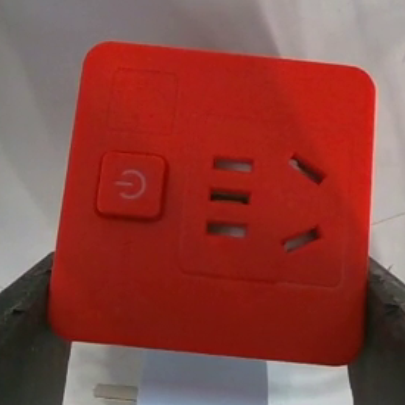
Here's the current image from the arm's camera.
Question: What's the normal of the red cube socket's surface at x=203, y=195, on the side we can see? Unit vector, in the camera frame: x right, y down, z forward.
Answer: [-0.01, -0.17, -0.98]

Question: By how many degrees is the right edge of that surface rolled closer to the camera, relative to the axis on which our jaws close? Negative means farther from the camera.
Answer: -1

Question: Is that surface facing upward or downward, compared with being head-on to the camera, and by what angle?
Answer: Upward by 11°

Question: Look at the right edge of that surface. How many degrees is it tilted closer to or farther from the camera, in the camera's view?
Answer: 0°

